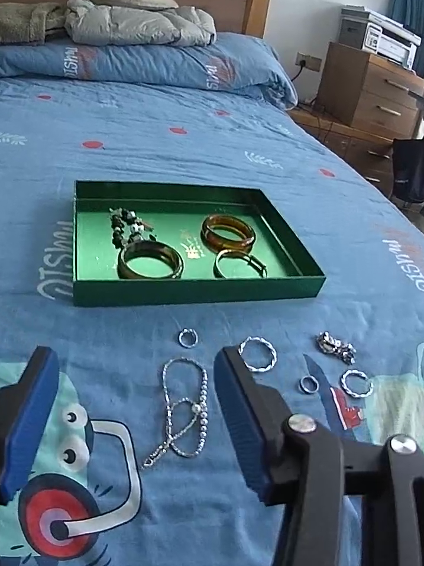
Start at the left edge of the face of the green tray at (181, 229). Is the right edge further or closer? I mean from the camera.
further

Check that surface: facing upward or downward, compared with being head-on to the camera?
up

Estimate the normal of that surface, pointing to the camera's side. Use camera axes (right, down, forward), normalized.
[0.24, -0.73, -0.64]

